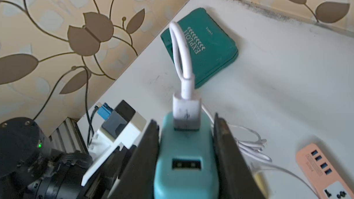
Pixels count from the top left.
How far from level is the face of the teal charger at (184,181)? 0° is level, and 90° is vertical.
34°
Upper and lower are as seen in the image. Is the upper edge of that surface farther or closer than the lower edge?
Farther
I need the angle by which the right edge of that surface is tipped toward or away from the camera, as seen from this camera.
Away from the camera by 3°
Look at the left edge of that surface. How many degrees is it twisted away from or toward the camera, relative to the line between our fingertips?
Toward the camera by 2°
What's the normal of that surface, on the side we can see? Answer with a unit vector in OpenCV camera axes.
(0.03, -0.76, -0.65)
